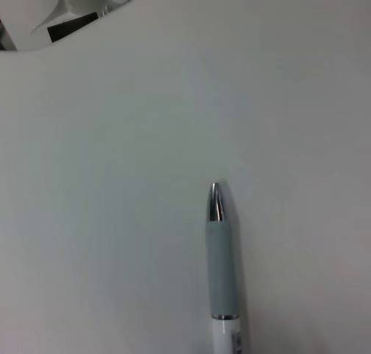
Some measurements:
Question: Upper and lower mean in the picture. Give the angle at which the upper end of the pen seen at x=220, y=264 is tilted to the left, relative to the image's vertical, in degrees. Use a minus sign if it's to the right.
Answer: 4

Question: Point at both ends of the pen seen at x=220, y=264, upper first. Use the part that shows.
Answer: x=215, y=183 and x=227, y=353

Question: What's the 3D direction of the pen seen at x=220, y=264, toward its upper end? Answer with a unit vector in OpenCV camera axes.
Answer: [-0.06, -0.99, 0.11]

